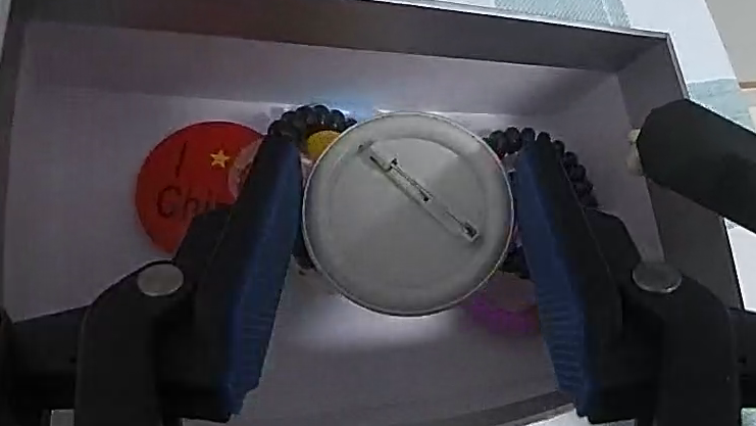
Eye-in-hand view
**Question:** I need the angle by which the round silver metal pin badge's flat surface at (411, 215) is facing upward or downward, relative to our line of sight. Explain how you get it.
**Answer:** Normal (right, down, forward): (-0.05, -0.15, -0.99)
Result: upward by 8 degrees

